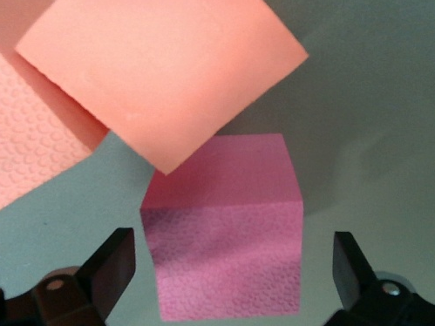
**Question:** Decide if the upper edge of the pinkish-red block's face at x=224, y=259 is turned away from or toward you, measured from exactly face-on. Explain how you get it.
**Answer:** Normal (right, down, forward): x=-0.05, y=0.49, z=-0.87
Result: Toward me

